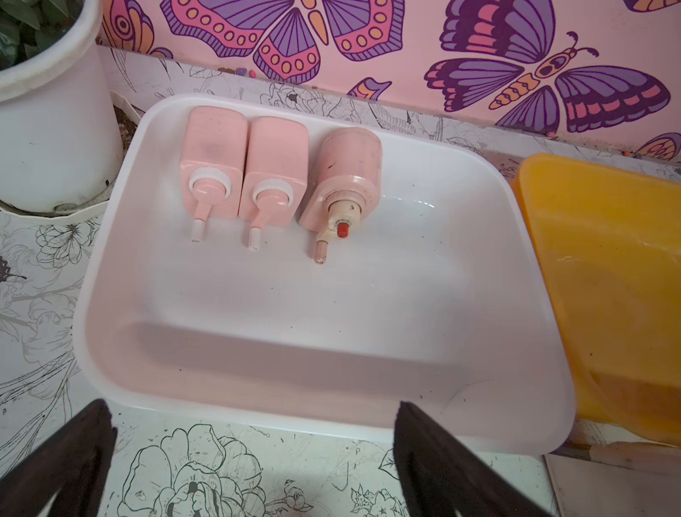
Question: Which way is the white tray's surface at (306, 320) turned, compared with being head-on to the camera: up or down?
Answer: up

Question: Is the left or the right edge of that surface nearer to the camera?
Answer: the left edge

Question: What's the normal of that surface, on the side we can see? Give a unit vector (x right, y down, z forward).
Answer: (0.39, -0.37, -0.84)

